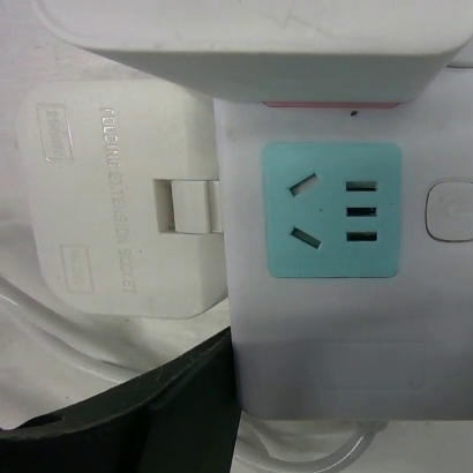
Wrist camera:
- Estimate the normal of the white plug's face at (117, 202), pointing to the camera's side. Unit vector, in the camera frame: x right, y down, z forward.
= (-0.34, 0.16, -0.92)
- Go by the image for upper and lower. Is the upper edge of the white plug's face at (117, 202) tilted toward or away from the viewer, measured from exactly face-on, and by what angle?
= Toward by 7°
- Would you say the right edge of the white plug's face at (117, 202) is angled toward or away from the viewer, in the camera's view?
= Toward
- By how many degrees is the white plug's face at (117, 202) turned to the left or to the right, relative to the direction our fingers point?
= Left by 4°
